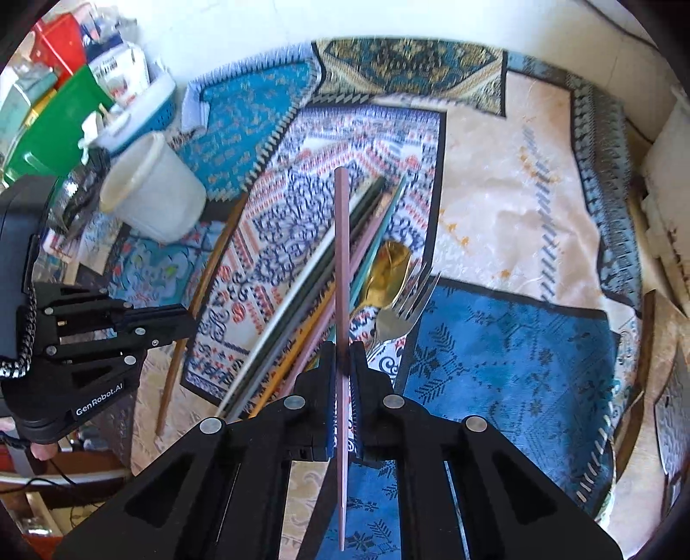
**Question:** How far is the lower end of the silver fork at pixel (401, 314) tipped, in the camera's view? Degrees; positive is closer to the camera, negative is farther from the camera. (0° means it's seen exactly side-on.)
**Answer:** 10

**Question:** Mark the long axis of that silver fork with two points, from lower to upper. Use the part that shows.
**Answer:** (363, 357) and (437, 269)

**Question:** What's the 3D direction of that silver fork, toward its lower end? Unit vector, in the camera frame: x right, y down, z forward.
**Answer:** [-0.67, 0.74, -0.12]

